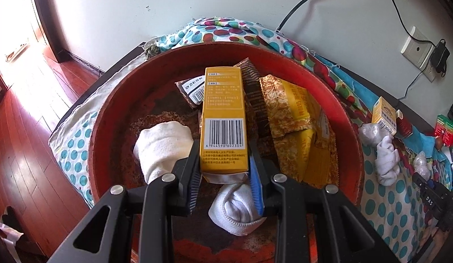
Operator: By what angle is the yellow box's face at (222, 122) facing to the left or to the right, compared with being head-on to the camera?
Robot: 2 degrees left
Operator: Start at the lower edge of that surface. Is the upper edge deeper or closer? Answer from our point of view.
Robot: deeper
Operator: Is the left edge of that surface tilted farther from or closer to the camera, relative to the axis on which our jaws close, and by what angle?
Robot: 3 degrees farther
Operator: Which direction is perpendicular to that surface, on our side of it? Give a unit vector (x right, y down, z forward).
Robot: x=-0.01, y=-0.41, z=-0.91
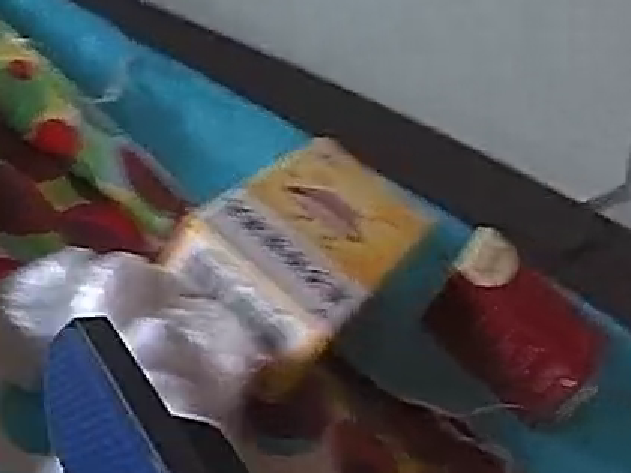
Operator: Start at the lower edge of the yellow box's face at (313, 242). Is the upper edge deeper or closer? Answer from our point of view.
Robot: deeper
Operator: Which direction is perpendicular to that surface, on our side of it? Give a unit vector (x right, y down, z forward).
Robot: x=0.45, y=-0.72, z=-0.53
